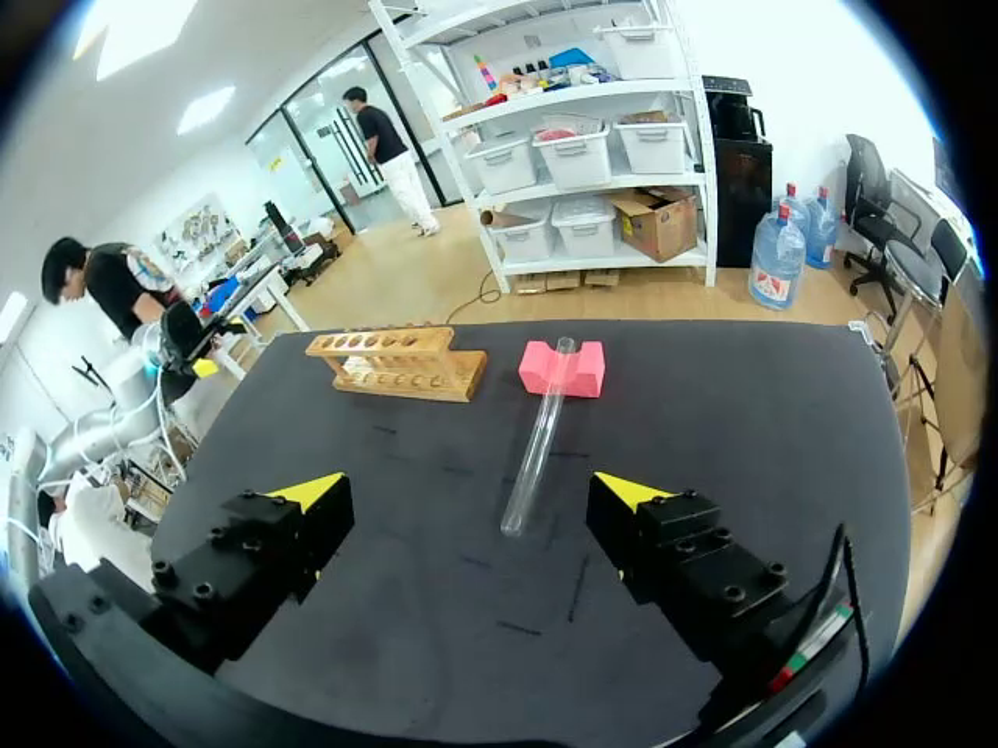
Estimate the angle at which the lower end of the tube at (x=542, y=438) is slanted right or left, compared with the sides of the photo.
left by 16°
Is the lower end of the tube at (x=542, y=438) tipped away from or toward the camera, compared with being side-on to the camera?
toward the camera
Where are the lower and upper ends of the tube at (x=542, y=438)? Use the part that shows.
(x=510, y=536) and (x=568, y=337)
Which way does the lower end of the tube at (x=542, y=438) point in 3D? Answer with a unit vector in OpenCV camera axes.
x=-0.30, y=0.83, z=-0.46
